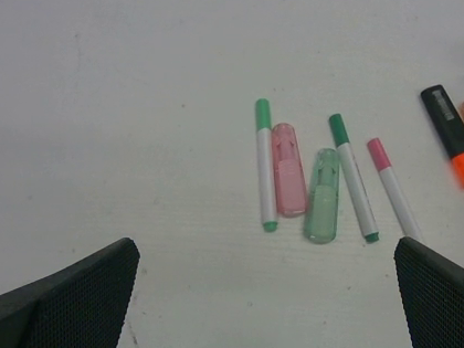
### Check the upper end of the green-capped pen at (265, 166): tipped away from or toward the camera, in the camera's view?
away

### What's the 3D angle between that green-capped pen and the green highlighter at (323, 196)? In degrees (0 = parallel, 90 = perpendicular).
12°

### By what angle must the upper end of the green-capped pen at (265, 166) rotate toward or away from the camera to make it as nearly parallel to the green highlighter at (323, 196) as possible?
turn it 4° away from the camera

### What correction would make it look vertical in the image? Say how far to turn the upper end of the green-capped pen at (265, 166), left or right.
turn it 3° right

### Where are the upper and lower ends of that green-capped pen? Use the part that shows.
(261, 98) and (268, 231)

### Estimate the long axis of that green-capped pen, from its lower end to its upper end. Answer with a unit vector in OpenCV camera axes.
[-0.03, -0.96, 0.29]

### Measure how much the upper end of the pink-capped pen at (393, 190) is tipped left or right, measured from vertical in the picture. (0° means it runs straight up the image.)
22° left

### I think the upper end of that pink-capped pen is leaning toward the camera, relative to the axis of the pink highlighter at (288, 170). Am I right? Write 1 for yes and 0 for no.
1

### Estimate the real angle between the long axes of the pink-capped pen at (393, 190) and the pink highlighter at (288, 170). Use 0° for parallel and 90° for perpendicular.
14°

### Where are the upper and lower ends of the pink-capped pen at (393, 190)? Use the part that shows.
(372, 139) and (414, 241)

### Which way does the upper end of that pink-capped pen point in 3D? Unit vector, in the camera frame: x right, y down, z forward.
[-0.30, -0.91, 0.29]

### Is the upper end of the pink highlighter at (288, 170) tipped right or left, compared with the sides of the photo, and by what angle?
7° left

